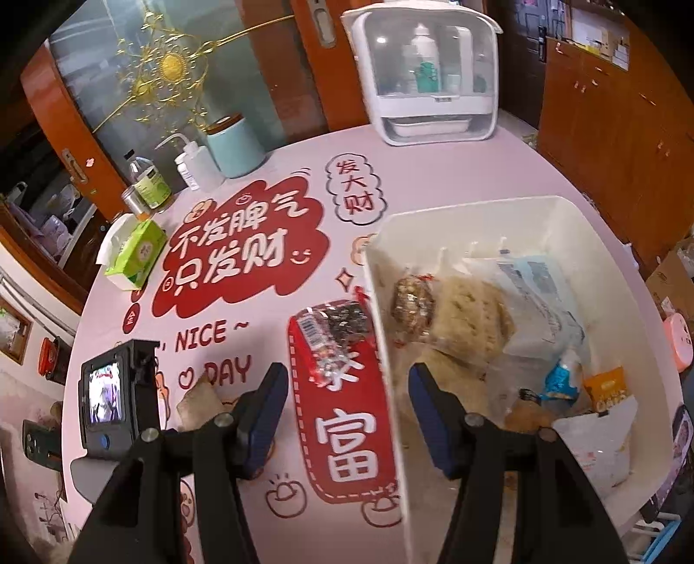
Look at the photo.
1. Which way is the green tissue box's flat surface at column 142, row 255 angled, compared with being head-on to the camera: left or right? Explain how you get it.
Normal (right, down, forward): (0.97, -0.01, -0.24)
Result: right
